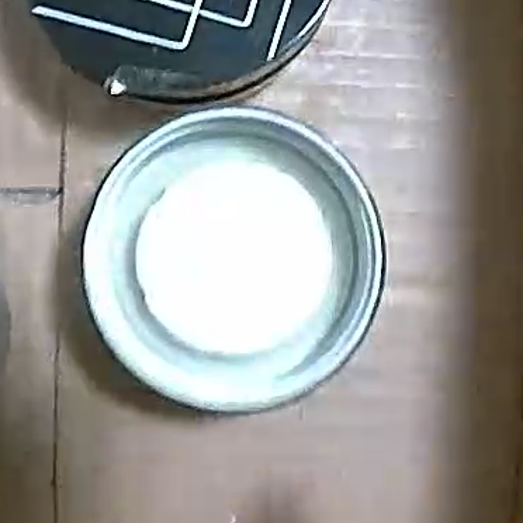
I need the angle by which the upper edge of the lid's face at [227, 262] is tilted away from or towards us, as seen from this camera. 4° towards us
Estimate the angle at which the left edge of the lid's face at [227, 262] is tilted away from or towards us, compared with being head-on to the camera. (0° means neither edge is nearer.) 4° towards us
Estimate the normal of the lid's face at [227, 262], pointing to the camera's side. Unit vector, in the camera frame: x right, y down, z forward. (0.11, 0.06, -0.99)
